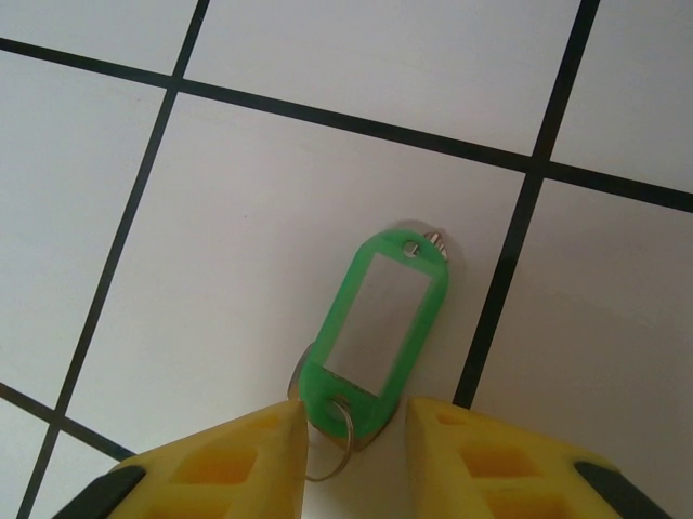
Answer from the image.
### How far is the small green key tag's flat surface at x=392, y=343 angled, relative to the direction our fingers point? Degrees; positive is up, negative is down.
35

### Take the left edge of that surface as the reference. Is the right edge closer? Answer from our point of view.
yes

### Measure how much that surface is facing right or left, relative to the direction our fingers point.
16° left

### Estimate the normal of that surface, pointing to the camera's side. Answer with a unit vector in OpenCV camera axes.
x=-0.24, y=-0.14, z=-0.96

